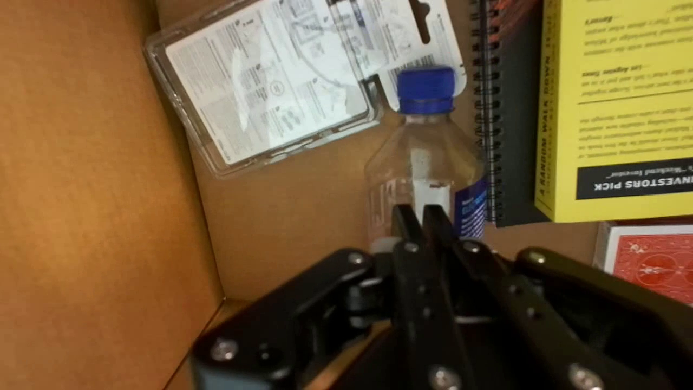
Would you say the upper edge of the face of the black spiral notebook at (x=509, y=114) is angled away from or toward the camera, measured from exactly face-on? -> Toward the camera.
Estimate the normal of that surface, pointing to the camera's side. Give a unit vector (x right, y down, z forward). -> (-0.19, 0.39, -0.90)
